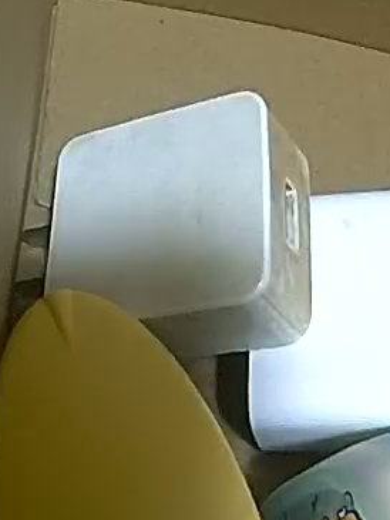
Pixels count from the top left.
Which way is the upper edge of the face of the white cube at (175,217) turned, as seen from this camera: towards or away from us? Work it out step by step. Normal (right, down, forward): (-0.39, -0.38, -0.84)
Result: away from us
